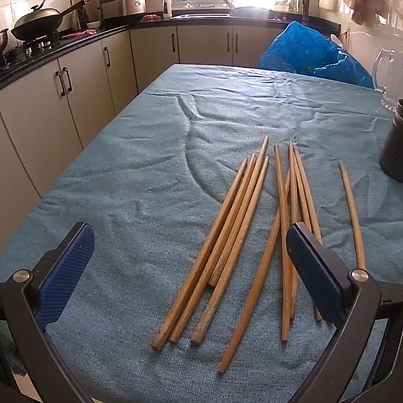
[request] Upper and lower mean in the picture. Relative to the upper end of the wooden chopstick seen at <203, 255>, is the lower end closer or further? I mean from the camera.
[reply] closer
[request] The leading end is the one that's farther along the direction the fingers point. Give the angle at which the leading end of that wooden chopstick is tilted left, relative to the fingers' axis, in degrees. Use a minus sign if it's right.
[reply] -26
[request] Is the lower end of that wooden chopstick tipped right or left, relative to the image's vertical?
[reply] left
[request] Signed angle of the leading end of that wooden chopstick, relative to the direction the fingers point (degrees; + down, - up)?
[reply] -22
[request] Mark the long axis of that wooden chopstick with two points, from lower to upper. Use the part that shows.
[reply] <154, 348> and <245, 158>
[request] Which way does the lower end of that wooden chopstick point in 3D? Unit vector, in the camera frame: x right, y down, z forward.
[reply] (-0.37, 0.68, -0.64)
